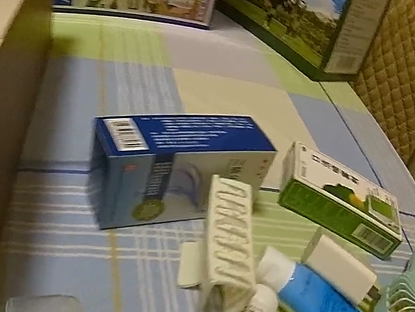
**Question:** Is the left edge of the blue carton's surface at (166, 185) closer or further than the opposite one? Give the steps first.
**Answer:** Normal (right, down, forward): (0.42, 0.63, -0.65)
Result: closer

